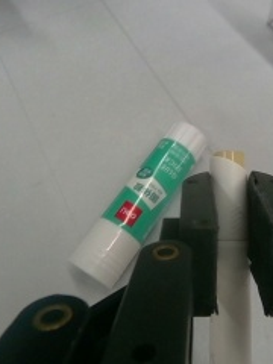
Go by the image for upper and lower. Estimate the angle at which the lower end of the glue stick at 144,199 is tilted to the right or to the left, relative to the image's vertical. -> 36 degrees to the left.
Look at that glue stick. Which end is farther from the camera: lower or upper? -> The upper end.
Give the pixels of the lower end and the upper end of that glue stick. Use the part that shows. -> 89,275 and 195,128
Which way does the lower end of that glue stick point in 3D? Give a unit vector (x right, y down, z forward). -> x=-0.56, y=0.77, z=-0.31
